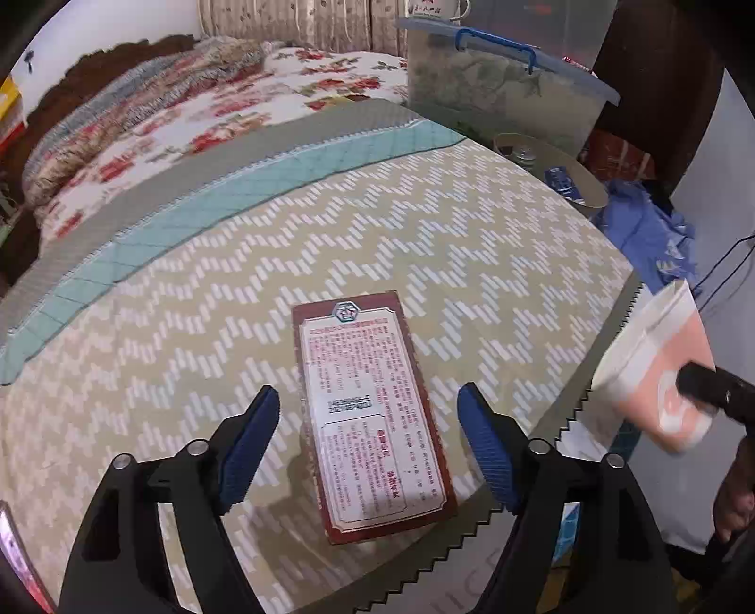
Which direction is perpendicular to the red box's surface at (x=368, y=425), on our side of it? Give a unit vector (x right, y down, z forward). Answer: [0.08, -0.55, -0.83]
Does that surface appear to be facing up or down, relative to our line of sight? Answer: Up
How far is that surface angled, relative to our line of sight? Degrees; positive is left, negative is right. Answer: -3
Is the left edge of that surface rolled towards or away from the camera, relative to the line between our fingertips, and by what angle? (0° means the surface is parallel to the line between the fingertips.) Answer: 2 degrees towards
